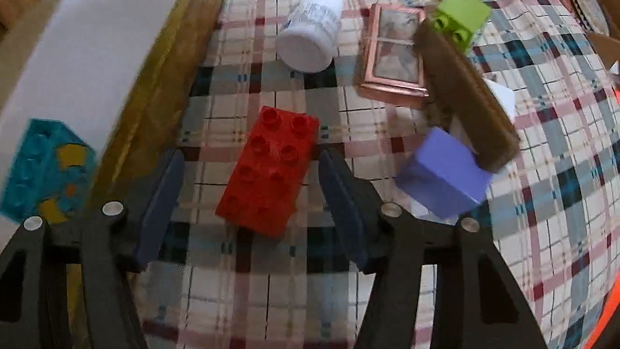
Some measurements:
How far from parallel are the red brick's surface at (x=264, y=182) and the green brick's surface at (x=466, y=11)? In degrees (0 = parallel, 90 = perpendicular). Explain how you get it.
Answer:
Normal (right, down, forward): x=0.00, y=-0.29, z=-0.96
Other normal: x=-0.03, y=-0.27, z=-0.96
Result: 2°
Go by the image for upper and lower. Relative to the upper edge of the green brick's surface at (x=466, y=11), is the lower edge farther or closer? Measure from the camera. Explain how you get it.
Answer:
Normal (right, down, forward): x=-0.03, y=-0.27, z=-0.96
Result: closer
